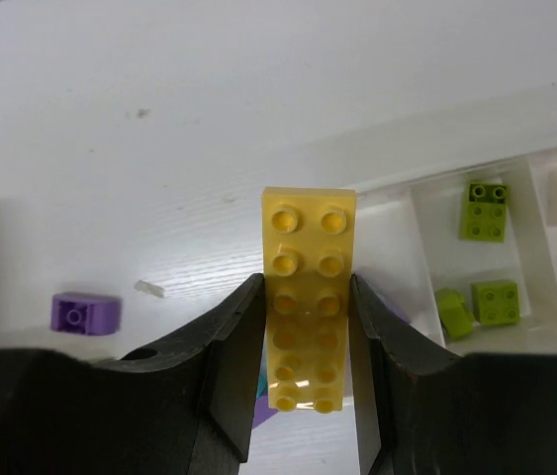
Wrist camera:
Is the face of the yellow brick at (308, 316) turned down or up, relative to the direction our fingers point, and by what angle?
up by 30 degrees
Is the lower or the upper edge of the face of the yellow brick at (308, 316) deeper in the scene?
lower
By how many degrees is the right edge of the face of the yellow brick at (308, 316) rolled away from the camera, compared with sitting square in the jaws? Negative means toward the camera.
1
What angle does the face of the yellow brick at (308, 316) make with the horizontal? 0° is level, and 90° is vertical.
20 degrees
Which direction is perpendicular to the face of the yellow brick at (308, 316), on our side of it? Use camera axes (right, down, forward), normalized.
x=-0.09, y=0.35, z=-0.93
